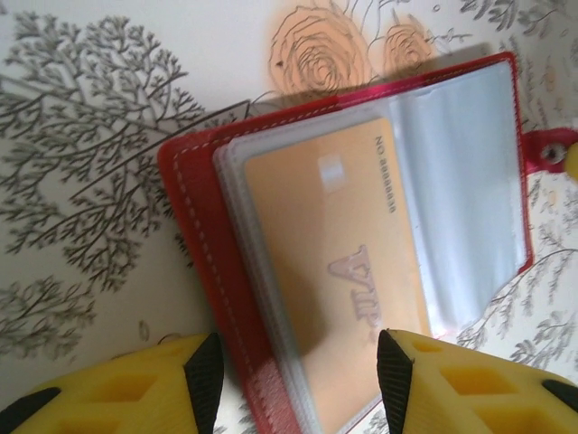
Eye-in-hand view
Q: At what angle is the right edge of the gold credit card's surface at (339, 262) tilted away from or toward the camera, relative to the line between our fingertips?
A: away by 35 degrees
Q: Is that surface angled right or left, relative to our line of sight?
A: right
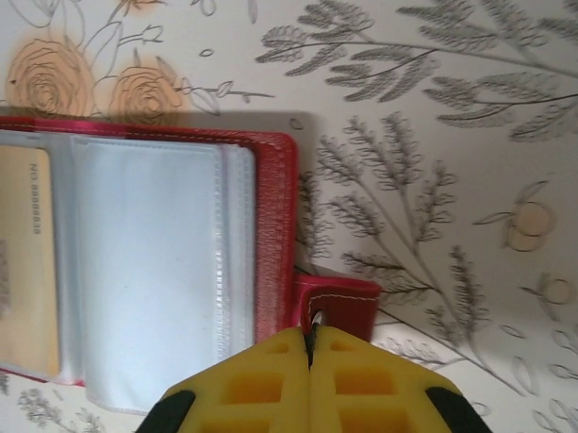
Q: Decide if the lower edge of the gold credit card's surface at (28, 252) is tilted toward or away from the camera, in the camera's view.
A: away
